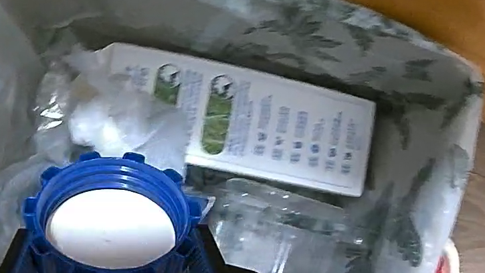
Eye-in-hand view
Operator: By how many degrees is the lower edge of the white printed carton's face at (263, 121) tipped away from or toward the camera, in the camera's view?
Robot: 5 degrees toward
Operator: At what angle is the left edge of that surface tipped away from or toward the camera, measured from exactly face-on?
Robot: 16 degrees toward
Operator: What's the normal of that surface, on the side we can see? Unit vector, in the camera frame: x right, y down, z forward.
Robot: (0.22, -0.05, -0.97)
